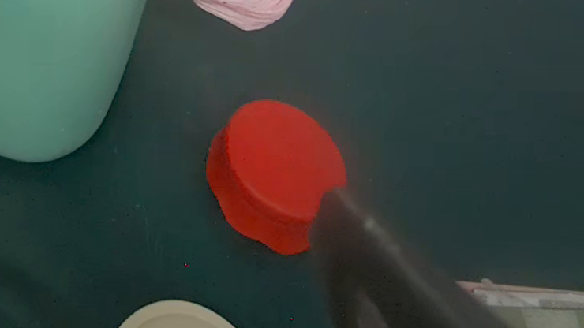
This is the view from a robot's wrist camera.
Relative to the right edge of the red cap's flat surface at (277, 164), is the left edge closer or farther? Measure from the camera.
closer

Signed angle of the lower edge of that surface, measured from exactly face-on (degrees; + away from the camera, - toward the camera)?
-26

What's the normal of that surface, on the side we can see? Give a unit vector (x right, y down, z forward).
(0.41, -0.40, -0.82)

